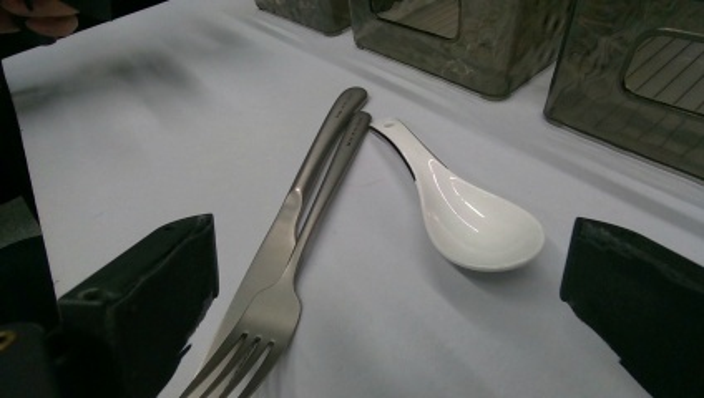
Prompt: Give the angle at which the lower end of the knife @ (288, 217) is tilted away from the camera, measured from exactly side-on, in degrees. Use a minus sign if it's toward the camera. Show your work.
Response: Ends: lower (215, 362); upper (354, 85)
Axis, upper to lower (right, down, forward): x=-0.29, y=0.75, z=-0.59
Result: -35

